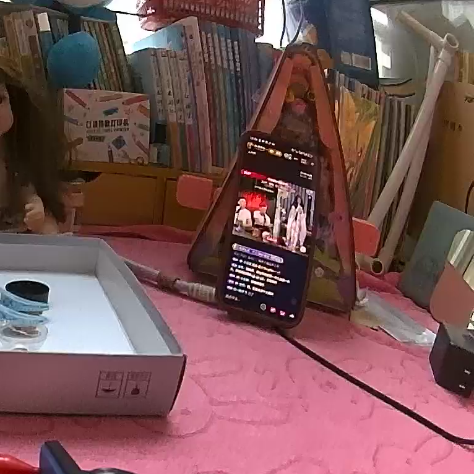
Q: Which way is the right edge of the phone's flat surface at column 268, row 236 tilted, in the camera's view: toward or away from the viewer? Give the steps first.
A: Normal (right, down, forward): [0.17, -0.31, -0.94]
Result: away
